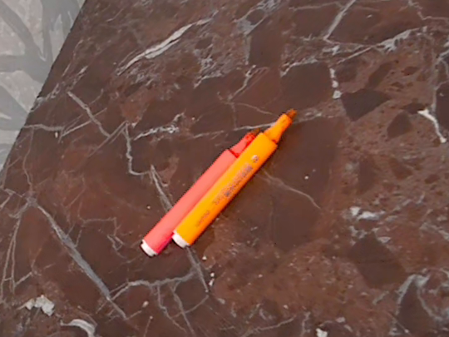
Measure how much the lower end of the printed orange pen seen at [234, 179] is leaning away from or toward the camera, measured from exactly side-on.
0°
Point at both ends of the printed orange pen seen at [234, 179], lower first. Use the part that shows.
[177, 243] and [294, 110]
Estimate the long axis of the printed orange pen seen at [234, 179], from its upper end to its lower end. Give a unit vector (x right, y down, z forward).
x=-0.66, y=0.75, z=0.00
